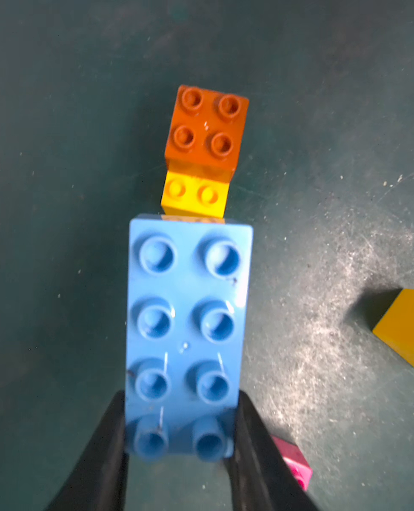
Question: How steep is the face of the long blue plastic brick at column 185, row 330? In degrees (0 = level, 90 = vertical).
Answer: 10°.

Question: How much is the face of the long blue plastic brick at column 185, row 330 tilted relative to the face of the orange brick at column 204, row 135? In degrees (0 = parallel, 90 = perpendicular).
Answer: 7°.

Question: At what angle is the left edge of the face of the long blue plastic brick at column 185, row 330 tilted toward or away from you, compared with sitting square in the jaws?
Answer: 0°.

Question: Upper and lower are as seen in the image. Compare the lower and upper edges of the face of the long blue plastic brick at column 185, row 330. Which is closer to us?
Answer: Upper.

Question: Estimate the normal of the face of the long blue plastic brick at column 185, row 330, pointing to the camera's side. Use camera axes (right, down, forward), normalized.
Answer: [0.09, 0.13, -0.99]

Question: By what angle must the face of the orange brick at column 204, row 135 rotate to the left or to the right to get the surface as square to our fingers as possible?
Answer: Turn it right by 4°.

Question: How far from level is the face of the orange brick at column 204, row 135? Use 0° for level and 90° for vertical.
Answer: 4°.

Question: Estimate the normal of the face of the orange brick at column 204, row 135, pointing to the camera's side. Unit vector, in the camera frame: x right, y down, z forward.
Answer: [0.03, 0.02, -1.00]

